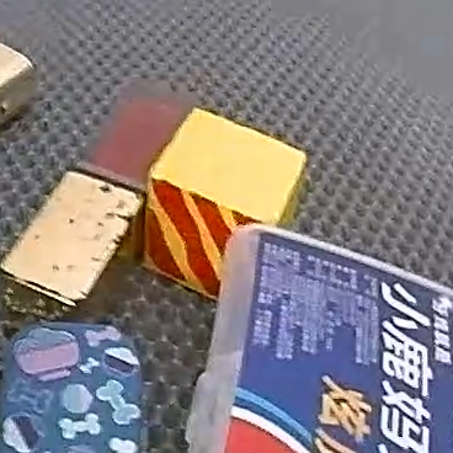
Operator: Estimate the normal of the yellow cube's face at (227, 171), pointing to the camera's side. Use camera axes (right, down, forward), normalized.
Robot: (0.14, -0.70, -0.70)
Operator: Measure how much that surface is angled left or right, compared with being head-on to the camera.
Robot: 11 deg right.
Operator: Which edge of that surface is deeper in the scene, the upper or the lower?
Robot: The upper edge.
